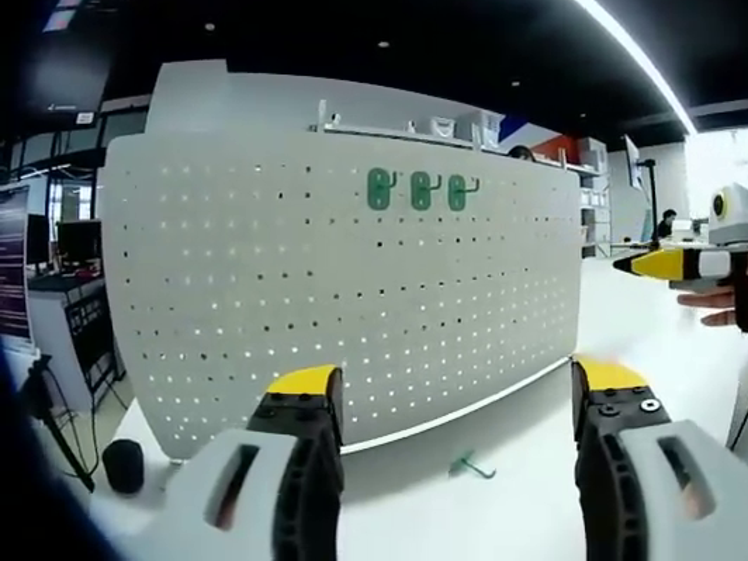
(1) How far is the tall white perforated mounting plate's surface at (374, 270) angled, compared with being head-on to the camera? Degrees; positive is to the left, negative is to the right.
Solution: -20
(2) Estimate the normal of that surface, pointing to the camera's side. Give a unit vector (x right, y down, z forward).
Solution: [0.34, 0.16, -0.93]
